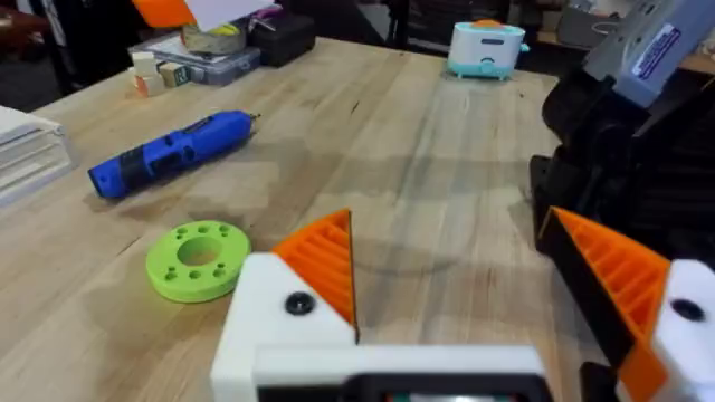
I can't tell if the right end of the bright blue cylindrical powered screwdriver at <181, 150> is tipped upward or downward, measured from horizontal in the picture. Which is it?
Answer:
up
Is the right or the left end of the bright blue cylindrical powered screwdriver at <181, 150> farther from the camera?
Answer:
right
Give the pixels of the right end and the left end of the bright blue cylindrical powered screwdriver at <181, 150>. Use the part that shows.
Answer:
<257, 116> and <95, 188>
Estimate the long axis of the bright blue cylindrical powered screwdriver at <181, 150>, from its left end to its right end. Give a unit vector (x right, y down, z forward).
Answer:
[0.63, -0.47, 0.62]
